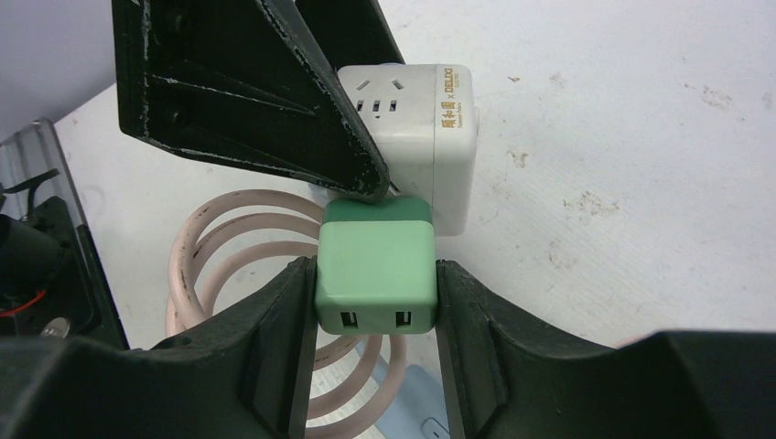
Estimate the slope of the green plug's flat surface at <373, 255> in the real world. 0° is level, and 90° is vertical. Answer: 14 degrees.
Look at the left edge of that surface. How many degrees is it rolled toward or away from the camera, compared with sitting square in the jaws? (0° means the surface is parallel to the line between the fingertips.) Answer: Away by 1 degree.
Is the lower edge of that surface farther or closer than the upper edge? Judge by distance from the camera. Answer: Closer.
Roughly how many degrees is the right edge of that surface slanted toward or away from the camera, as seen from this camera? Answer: Toward by 2 degrees.
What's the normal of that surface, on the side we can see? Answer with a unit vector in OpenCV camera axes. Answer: [-0.01, -0.56, -0.83]
